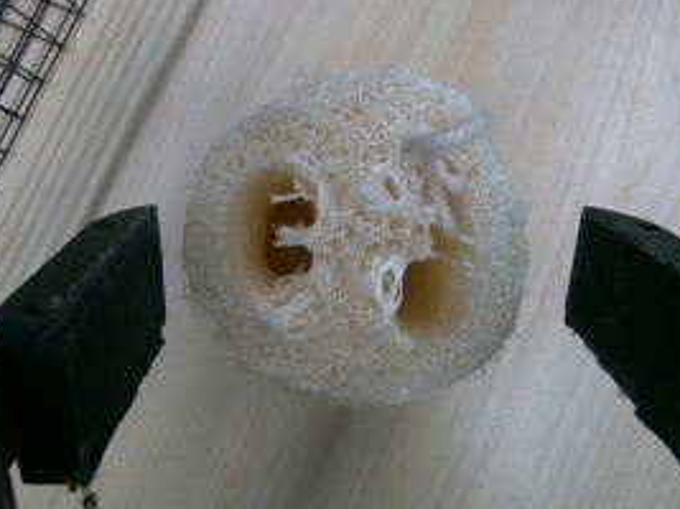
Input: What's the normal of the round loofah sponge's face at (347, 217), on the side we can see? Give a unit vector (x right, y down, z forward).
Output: x=-0.10, y=0.18, z=-0.98
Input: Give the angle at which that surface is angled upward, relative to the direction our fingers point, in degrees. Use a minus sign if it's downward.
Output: 12
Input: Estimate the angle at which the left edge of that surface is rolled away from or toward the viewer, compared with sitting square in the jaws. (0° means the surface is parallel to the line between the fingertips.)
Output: 8 deg away from the viewer
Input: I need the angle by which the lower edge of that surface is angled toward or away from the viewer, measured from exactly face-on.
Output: 7 deg away from the viewer
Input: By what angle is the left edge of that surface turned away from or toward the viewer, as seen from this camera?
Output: 5 deg away from the viewer
